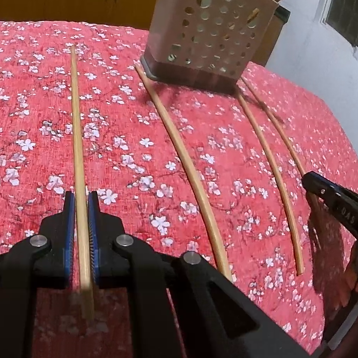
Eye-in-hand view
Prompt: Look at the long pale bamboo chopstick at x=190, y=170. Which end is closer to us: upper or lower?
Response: lower

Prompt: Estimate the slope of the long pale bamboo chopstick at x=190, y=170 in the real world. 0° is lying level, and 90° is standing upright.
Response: 0 degrees

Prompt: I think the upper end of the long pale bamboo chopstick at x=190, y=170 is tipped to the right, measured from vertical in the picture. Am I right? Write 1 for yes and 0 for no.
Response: 0

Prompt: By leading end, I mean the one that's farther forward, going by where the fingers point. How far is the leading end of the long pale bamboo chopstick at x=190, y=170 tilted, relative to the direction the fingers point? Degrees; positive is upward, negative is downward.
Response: 36

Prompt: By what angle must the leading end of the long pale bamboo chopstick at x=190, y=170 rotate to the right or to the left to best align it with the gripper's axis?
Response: turn it right by 9 degrees

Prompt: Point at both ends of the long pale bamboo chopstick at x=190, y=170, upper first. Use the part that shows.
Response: x=135, y=64 and x=227, y=281

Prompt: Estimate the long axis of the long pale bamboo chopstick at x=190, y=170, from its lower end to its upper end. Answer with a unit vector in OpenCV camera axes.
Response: [-0.35, -0.86, 0.37]

